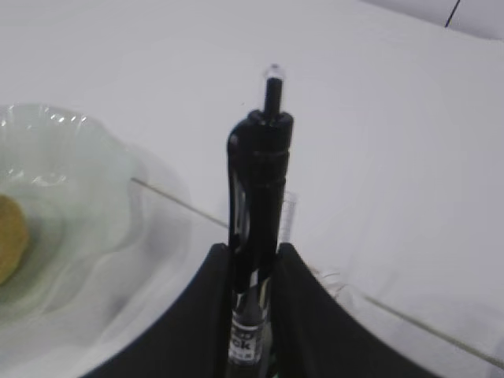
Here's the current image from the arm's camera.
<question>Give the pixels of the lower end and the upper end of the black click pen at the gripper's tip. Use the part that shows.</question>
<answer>x=244, y=366 and x=269, y=65</answer>
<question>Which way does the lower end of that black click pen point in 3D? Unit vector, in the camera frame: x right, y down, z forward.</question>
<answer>x=-0.07, y=0.89, z=0.45</answer>
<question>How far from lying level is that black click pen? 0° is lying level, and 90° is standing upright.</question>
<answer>69 degrees</answer>
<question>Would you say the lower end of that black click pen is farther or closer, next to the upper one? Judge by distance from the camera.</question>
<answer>Farther</answer>
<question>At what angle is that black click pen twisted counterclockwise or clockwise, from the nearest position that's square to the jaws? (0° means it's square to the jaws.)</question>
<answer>4 degrees clockwise</answer>
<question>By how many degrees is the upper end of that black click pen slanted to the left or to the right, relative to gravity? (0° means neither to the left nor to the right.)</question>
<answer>3 degrees to the left</answer>
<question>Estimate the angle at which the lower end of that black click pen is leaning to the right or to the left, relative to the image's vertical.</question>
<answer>5 degrees to the left</answer>
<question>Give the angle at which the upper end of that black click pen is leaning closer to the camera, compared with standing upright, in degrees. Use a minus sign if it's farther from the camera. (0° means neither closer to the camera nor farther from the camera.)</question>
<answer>-21</answer>
